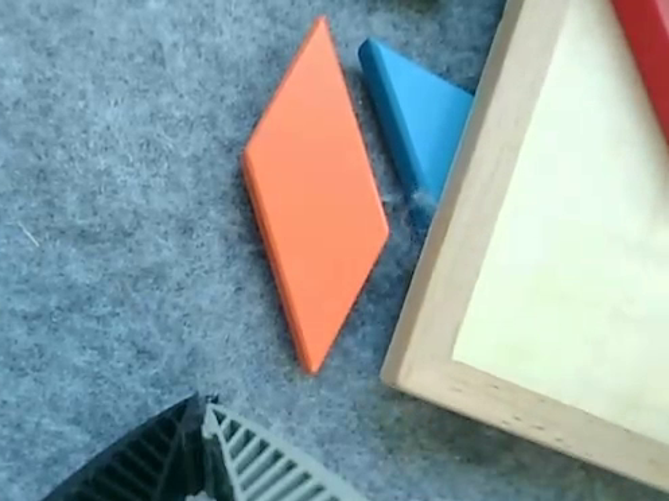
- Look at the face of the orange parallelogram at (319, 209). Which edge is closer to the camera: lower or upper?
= lower
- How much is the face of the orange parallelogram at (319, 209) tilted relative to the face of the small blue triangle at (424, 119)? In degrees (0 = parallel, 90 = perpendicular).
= 4°
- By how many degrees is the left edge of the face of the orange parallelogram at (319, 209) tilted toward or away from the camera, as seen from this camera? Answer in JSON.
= {"direction": "toward", "degrees": 14}
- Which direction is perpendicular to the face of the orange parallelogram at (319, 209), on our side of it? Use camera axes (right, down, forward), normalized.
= [0.26, -0.15, -0.95]
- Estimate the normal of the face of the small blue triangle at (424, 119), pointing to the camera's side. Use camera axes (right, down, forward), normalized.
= [0.32, -0.13, -0.94]
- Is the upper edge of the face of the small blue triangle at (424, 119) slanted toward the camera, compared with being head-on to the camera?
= nope
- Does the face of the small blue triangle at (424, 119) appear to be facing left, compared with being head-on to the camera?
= nope
